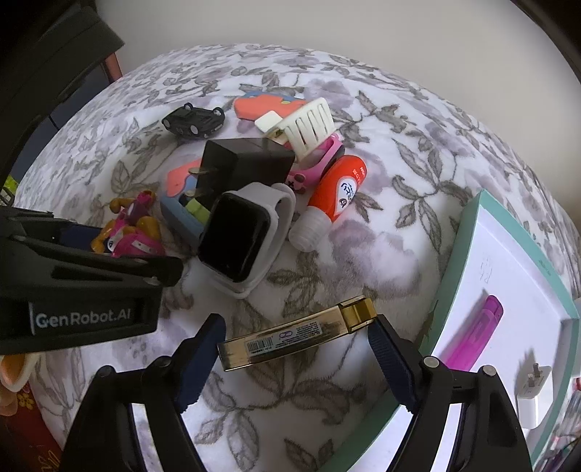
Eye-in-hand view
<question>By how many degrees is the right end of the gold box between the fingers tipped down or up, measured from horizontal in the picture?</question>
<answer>18° up</answer>
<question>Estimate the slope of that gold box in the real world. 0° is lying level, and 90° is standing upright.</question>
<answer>1°</answer>
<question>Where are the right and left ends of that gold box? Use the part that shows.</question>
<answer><374, 306> and <219, 357></answer>
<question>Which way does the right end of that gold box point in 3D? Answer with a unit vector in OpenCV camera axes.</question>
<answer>x=0.95, y=-0.29, z=0.11</answer>
